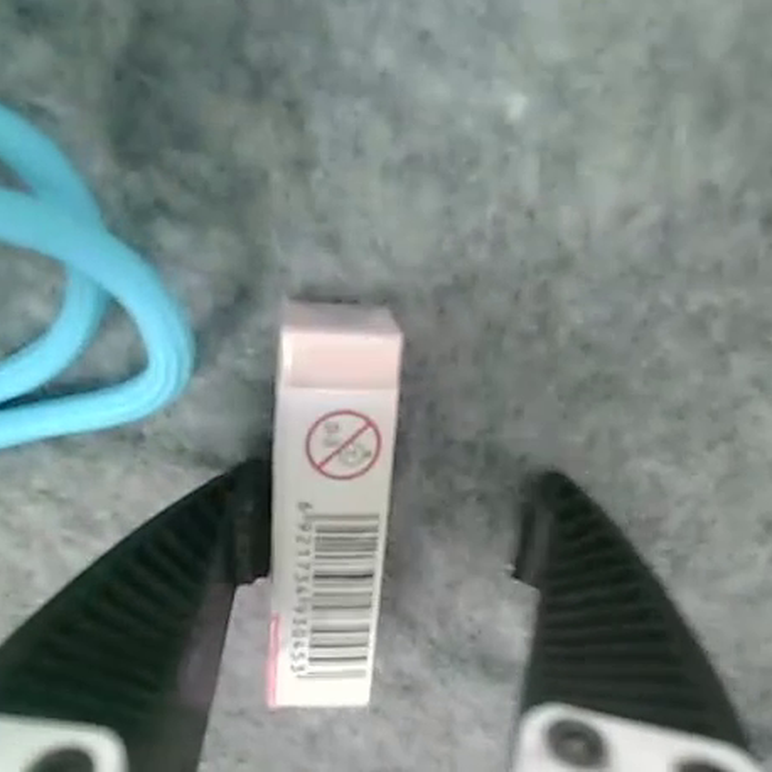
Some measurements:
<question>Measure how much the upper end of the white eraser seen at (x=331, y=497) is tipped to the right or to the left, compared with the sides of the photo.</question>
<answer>Right by 3°.</answer>
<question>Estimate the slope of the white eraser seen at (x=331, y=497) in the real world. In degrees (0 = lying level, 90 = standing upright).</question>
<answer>2°.</answer>
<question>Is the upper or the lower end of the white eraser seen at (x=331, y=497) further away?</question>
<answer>Lower.</answer>
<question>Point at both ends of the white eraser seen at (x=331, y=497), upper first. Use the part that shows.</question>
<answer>(x=339, y=304) and (x=321, y=709)</answer>
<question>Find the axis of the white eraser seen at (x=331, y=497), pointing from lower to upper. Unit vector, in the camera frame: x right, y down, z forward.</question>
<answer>x=0.07, y=-0.92, z=-0.38</answer>
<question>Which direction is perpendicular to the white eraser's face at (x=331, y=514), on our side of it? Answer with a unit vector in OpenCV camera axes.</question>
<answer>x=0.07, y=0.38, z=-0.92</answer>
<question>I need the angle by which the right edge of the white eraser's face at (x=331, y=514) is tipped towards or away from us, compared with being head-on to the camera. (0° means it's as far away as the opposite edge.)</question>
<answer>0°.</answer>
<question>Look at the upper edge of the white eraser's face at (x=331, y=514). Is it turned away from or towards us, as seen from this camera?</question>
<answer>Towards.</answer>
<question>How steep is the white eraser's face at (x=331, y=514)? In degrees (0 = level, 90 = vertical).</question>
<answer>2°.</answer>
